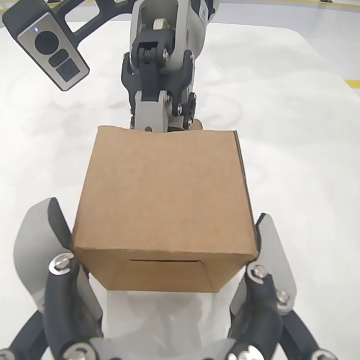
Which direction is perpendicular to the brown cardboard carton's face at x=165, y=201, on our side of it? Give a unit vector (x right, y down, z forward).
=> x=0.05, y=-0.68, z=-0.73
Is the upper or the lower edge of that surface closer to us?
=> The lower edge
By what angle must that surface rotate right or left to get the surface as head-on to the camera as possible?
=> 0°
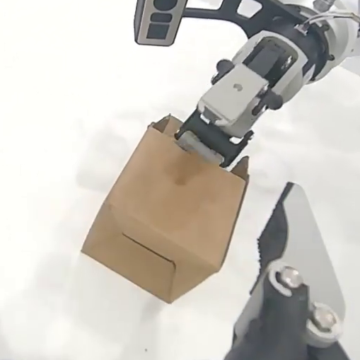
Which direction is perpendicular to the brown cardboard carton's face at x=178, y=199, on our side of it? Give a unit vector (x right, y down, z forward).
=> x=0.39, y=-0.56, z=-0.73
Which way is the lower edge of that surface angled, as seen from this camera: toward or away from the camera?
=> Toward the camera
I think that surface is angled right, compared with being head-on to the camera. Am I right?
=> Yes
